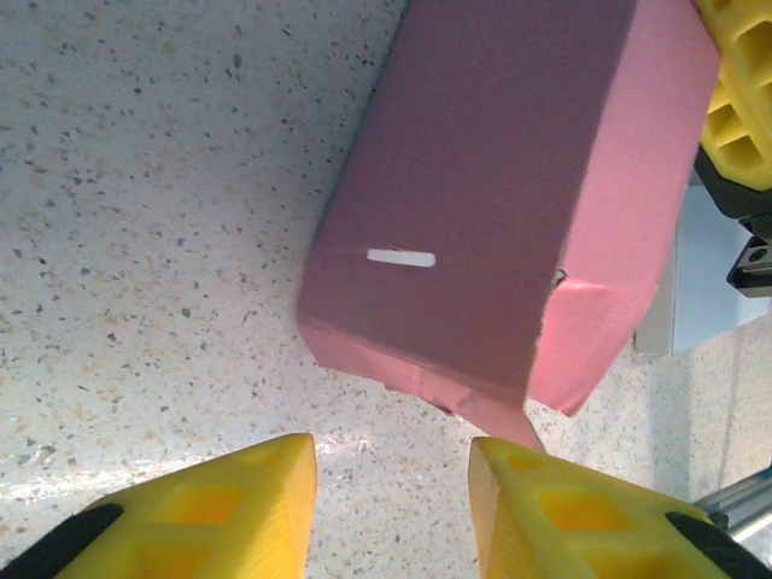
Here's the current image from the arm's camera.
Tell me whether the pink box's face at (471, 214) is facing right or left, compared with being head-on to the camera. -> Left
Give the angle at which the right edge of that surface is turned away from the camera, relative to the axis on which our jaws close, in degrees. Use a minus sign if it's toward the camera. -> -50
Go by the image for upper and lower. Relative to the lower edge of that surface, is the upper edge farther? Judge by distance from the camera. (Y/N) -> Y
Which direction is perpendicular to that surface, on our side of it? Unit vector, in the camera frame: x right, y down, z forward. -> (-0.78, -0.29, -0.56)
